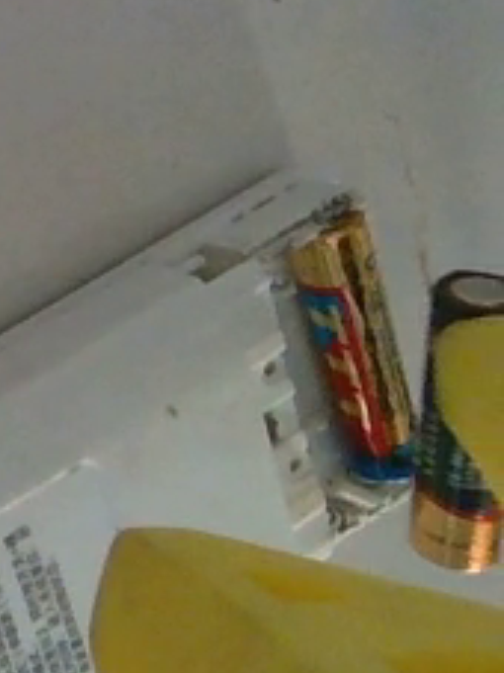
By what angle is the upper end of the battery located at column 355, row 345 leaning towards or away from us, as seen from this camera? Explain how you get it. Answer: Ends: upper column 319, row 213; lower column 393, row 484
Axis, lower to upper (right, down, forward): (-0.19, -0.84, -0.50)
Result: towards us by 31°
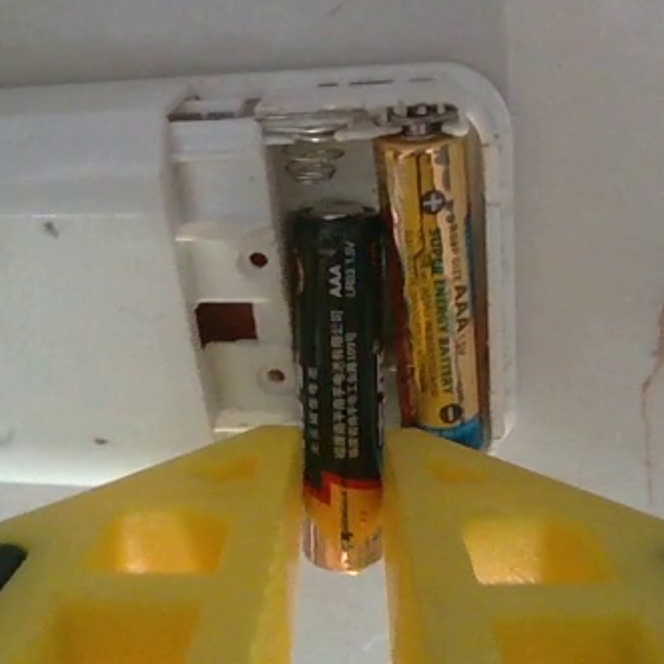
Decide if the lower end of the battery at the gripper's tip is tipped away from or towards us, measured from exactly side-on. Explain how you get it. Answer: Ends: lower column 343, row 572; upper column 338, row 203
Axis, upper to lower (right, down, forward): (0.01, 0.93, 0.37)
Result: away from us
